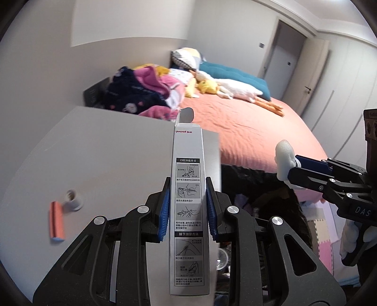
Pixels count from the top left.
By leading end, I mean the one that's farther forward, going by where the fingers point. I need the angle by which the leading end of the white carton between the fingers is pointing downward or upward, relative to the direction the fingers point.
Upward by 40°.

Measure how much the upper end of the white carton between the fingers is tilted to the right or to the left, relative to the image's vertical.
0°.

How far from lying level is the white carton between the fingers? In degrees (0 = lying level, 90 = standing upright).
10°.

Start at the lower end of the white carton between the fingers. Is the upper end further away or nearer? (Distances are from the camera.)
Further away.

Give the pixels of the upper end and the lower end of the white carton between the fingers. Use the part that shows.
(188, 107) and (188, 295)

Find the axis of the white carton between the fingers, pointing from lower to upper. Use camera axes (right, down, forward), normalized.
[0.00, -0.83, 0.56]

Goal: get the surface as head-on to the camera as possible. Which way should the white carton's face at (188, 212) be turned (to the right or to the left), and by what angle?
Turn it to the left by 5°.

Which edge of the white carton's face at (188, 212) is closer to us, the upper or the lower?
The lower edge.

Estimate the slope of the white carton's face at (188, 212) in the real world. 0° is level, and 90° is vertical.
12°.

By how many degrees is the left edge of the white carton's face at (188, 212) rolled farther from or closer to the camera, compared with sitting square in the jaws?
Closer to the camera by 4°.

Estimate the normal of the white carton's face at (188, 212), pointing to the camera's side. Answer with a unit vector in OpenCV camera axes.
[0.08, -0.56, -0.82]

